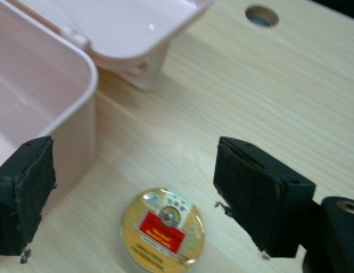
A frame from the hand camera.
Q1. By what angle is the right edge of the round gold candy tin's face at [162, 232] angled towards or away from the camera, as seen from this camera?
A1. 12° away

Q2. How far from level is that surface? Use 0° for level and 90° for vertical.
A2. 1°

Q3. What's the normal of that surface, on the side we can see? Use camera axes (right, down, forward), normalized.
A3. x=0.25, y=-0.45, z=-0.86

